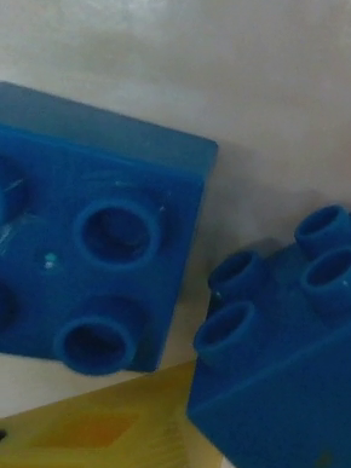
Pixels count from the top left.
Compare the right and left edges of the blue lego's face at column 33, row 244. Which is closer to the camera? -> The right edge.
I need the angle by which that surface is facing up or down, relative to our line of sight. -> 27° down.
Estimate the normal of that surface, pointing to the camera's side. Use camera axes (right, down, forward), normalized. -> (-0.19, 0.40, -0.90)
